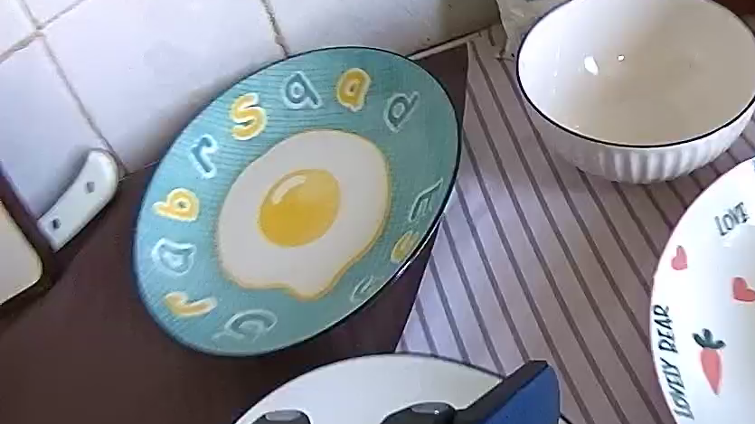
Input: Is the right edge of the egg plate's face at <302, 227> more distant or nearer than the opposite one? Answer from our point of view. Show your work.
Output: Normal (right, down, forward): [-0.32, -0.59, -0.74]
Result: nearer
